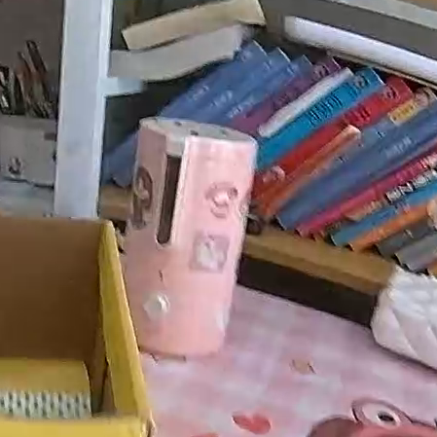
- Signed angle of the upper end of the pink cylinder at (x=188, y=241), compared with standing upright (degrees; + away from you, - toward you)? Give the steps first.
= Ends: upper (x=202, y=123); lower (x=171, y=359)
Axis, lower to upper (right, down, forward): [0.15, -0.96, -0.24]
Up: [0.18, -0.95, -0.26]
Result: 1
